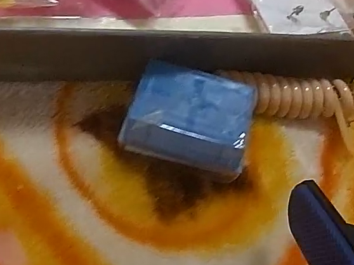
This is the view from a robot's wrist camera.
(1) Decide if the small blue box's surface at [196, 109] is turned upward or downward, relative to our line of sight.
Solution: Upward
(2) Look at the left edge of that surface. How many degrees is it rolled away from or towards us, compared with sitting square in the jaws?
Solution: 5° towards us
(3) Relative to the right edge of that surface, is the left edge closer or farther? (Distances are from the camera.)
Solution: Closer
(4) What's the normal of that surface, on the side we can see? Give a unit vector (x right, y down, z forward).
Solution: x=0.20, y=-0.45, z=-0.87
